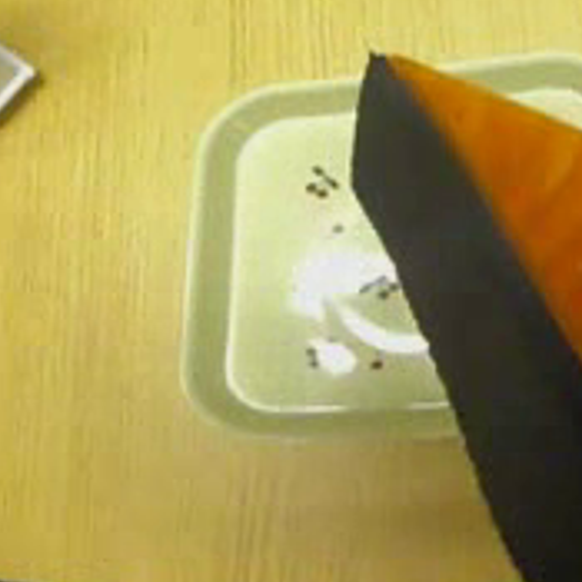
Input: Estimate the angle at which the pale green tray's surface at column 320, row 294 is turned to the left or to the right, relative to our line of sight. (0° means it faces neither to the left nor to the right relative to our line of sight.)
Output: 14° to the left.
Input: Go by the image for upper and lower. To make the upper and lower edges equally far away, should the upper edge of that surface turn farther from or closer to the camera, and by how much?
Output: Turn it 2° closer to the camera.
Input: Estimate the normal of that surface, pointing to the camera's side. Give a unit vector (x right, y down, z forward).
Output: x=-0.27, y=-0.04, z=-0.96
